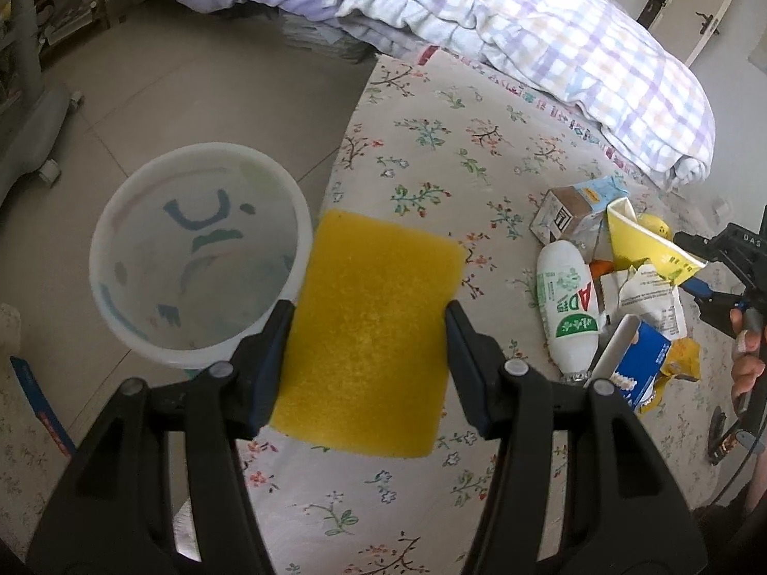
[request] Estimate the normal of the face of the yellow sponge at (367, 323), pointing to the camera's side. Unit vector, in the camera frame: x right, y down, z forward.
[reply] x=0.17, y=-0.23, z=-0.96
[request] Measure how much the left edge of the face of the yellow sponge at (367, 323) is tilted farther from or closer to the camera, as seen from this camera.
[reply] 7° closer to the camera
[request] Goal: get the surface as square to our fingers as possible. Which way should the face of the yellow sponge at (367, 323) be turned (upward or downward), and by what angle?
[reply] turn it 39° downward
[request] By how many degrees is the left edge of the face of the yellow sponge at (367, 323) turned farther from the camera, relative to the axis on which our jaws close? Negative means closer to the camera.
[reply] -6
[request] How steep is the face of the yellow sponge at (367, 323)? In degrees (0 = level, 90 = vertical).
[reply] 7°
